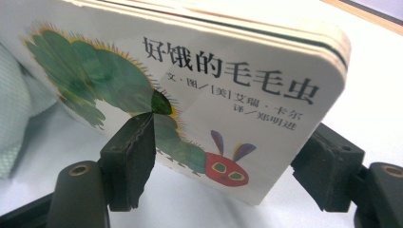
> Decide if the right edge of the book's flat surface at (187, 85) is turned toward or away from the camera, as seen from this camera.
toward
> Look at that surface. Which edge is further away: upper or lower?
lower
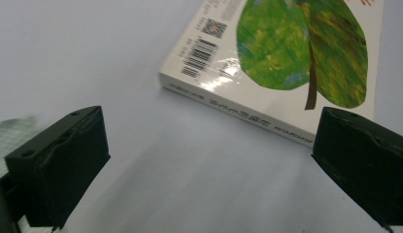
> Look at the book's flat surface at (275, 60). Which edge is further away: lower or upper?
upper
